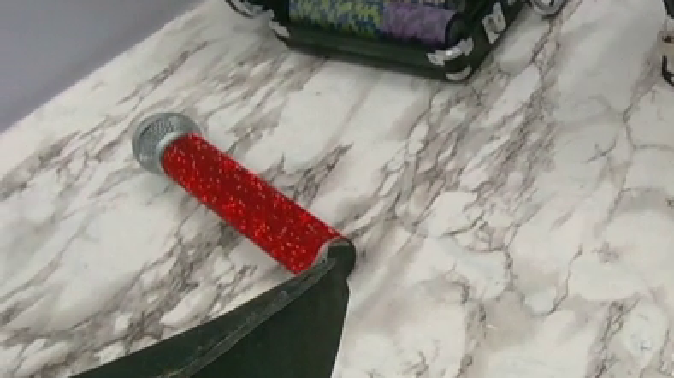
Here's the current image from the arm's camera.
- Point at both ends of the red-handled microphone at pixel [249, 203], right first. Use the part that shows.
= [347, 275] and [141, 124]
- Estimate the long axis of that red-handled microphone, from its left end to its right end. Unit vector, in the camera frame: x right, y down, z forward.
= [0.61, 0.41, -0.68]
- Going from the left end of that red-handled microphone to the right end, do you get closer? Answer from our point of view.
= Yes
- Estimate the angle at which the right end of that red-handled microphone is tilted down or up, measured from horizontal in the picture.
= Down by 36 deg
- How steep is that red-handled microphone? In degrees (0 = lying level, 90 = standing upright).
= 1 deg
